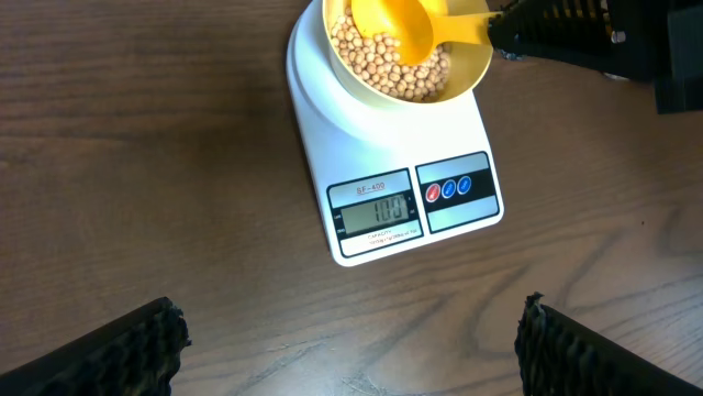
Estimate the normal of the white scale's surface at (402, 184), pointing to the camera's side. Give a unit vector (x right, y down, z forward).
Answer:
[0.24, -0.07, -0.97]
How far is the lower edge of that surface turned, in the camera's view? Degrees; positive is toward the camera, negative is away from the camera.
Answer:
6
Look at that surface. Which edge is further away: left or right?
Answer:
Right.
